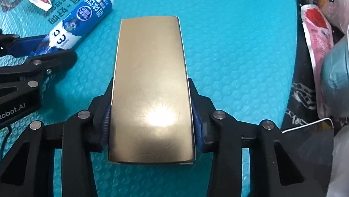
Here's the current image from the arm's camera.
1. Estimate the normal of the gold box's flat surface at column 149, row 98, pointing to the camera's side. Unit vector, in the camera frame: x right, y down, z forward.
(0.05, -0.31, -0.95)
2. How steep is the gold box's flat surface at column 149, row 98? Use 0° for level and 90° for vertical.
4 degrees.
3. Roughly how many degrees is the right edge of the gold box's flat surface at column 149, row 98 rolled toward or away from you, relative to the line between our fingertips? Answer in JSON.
{"direction": "toward", "degrees": 4}
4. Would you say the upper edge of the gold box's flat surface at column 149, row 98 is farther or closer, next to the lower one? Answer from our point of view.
Farther.
